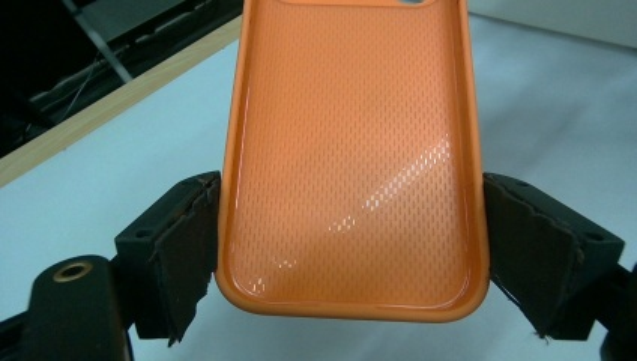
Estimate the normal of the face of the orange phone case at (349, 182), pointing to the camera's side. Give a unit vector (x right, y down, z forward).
[-0.04, -0.27, -0.96]
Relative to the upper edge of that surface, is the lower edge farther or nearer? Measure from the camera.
nearer
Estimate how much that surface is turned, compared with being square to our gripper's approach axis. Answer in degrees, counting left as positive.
3
